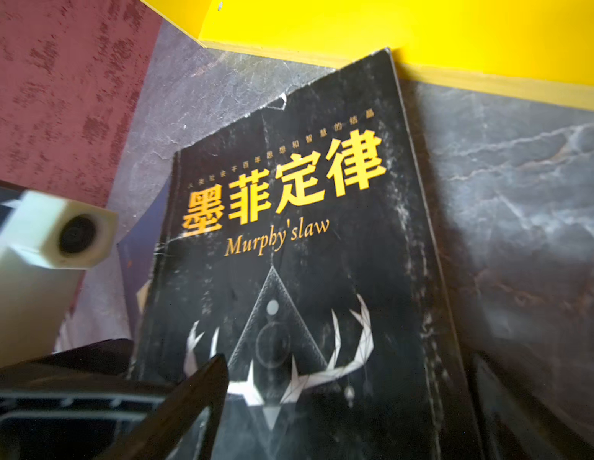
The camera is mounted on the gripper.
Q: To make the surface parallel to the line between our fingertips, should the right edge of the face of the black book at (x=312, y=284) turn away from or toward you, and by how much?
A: Turn it away from me by 28 degrees
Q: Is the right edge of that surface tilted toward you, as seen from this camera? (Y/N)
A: Y
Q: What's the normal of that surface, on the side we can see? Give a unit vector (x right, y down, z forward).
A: x=-0.61, y=-0.26, z=-0.75
